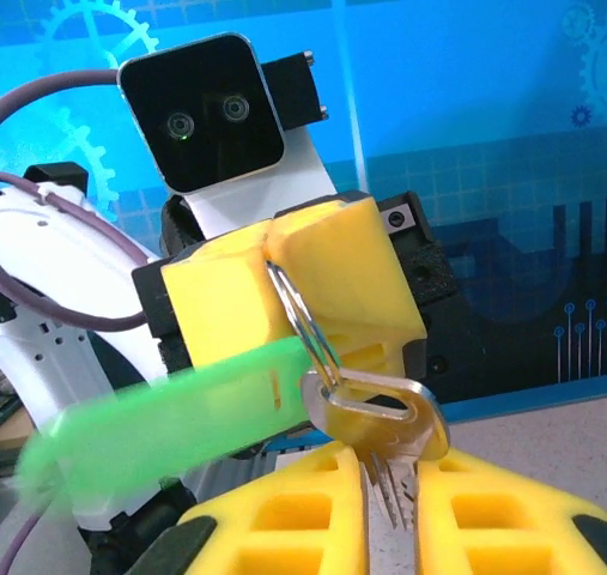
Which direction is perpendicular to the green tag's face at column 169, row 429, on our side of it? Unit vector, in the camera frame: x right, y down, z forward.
[0.47, 0.10, -0.88]
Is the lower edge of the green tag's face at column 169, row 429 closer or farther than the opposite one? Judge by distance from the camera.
farther
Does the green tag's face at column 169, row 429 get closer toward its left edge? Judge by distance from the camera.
yes
